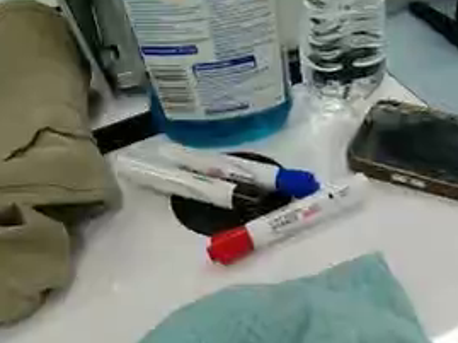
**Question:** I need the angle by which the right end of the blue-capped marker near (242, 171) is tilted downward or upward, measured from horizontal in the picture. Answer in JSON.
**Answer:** {"direction": "down", "degrees": 12}

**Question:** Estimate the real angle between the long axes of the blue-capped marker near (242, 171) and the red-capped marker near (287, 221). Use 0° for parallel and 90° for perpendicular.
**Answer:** 49 deg

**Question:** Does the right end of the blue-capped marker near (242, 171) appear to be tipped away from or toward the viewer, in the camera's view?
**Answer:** toward

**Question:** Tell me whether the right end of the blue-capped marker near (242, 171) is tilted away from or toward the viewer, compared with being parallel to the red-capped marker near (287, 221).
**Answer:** toward

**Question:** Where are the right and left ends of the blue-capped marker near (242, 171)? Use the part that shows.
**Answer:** (319, 188) and (157, 152)

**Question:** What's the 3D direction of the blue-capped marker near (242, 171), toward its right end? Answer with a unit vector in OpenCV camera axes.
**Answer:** [0.88, 0.13, -0.45]

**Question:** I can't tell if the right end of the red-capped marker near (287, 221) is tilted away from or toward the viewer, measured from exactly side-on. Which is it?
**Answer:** away

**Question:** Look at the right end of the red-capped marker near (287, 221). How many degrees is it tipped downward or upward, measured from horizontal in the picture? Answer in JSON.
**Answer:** {"direction": "up", "degrees": 24}

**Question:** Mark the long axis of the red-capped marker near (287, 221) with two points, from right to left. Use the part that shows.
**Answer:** (368, 185) and (209, 257)

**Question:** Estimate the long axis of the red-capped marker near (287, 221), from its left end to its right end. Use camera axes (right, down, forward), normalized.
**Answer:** [0.90, -0.38, 0.20]

